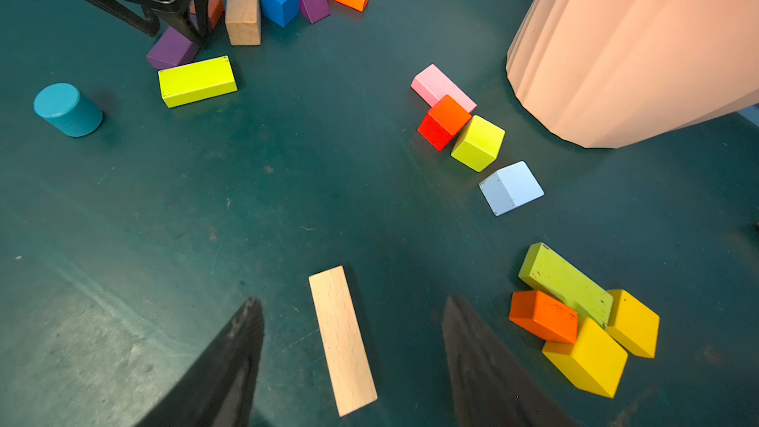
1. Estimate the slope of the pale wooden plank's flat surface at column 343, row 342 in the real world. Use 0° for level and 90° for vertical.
1 deg
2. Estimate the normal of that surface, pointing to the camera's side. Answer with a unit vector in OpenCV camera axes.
[0.22, -0.27, -0.94]
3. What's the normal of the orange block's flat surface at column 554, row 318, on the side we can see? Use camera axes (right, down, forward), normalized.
[0.22, -0.25, -0.94]
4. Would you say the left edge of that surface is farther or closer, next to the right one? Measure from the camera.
closer
